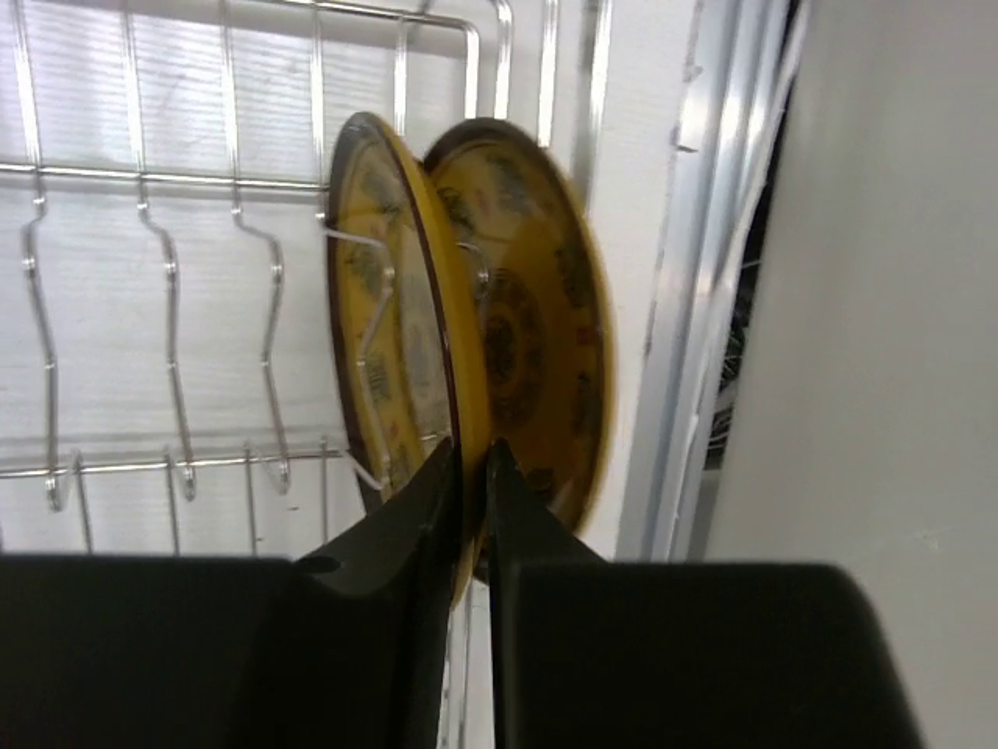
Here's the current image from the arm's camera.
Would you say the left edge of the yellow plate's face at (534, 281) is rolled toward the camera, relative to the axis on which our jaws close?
No.

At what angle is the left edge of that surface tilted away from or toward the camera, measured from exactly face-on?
Away by 50 degrees.

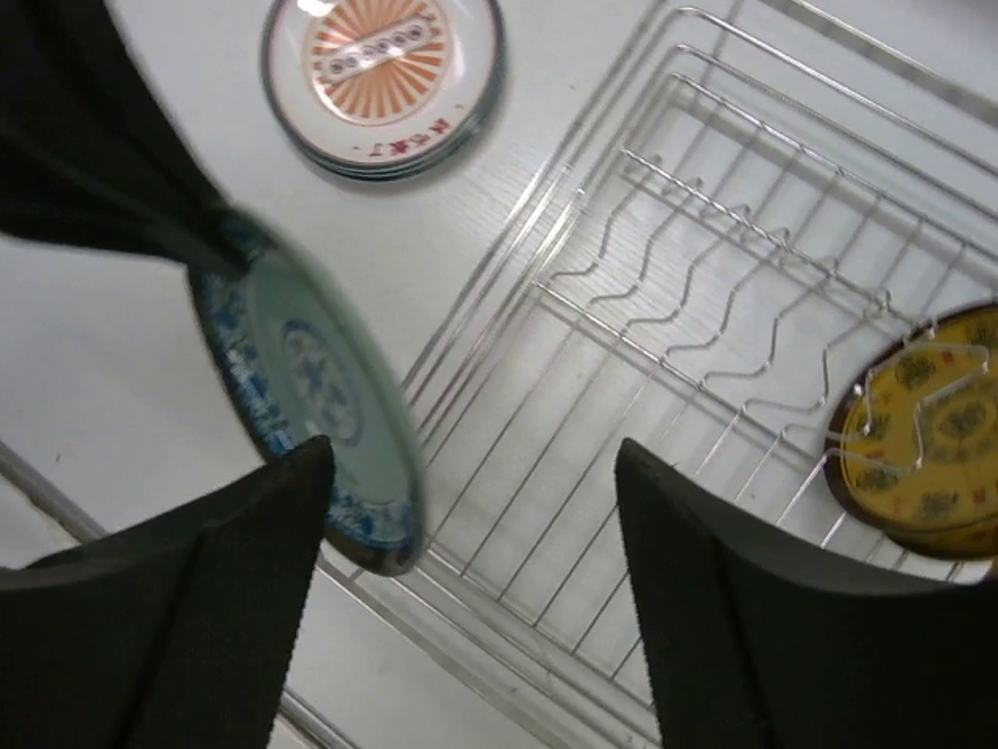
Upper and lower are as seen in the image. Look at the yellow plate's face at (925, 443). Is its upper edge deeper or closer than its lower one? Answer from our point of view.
Deeper.

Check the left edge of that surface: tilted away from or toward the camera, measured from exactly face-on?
Away.

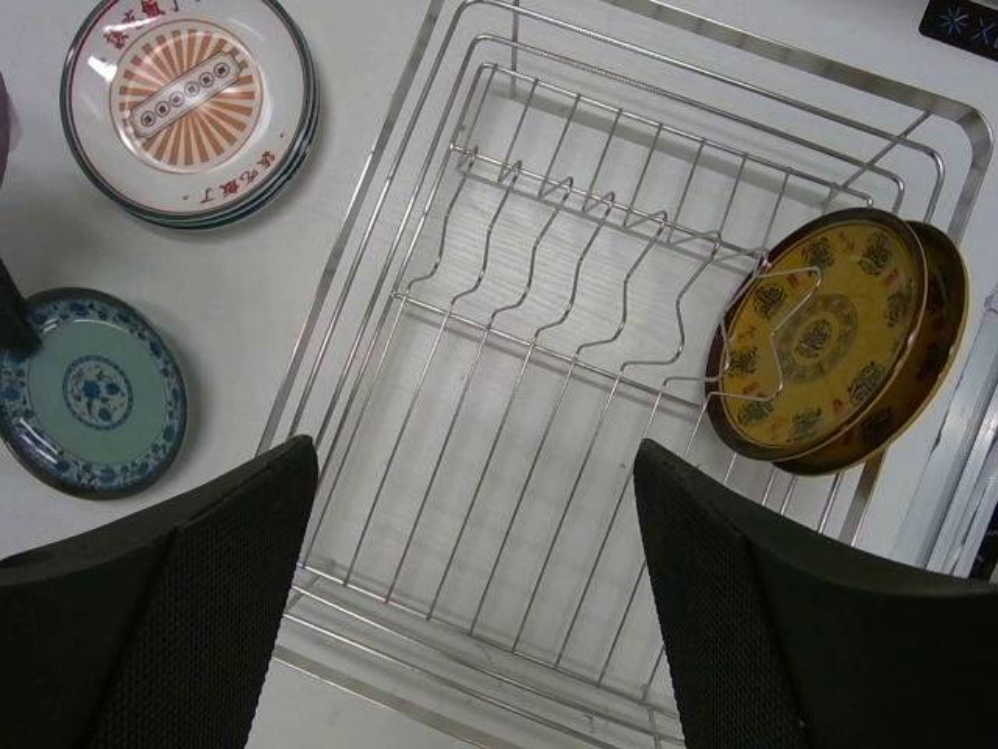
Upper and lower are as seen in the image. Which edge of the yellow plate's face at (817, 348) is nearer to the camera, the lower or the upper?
Lower.

